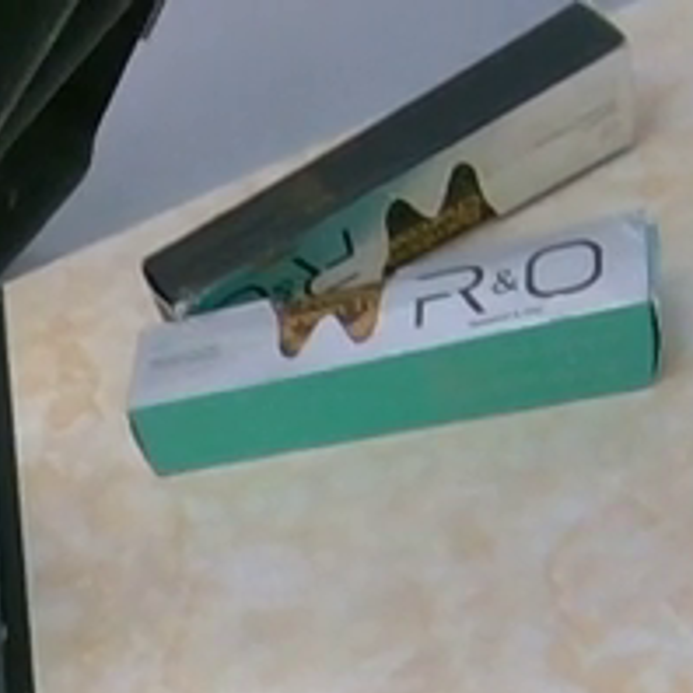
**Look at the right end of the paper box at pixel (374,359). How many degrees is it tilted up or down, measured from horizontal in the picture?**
up by 11°

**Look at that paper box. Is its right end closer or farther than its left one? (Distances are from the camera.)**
closer

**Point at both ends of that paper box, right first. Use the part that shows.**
(656,302) and (130,408)

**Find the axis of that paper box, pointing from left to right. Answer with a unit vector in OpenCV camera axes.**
(0.97, -0.15, -0.17)

